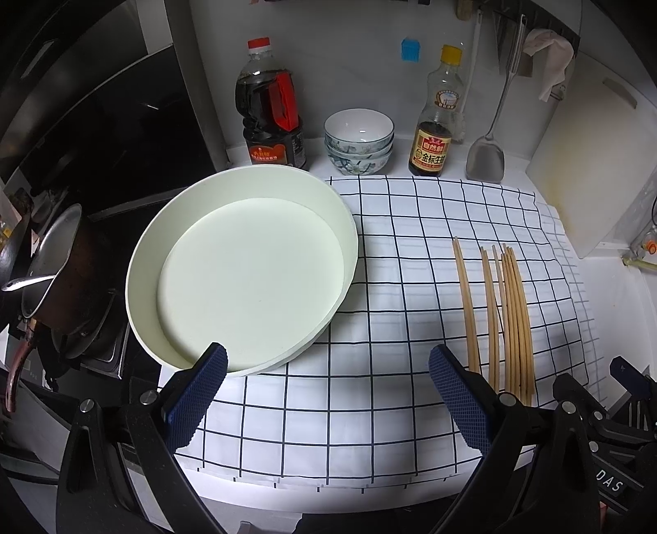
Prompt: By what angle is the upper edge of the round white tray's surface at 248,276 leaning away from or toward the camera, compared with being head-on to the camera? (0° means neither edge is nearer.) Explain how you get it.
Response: Normal (right, down, forward): (-0.02, -0.52, -0.85)
Result: 31° away

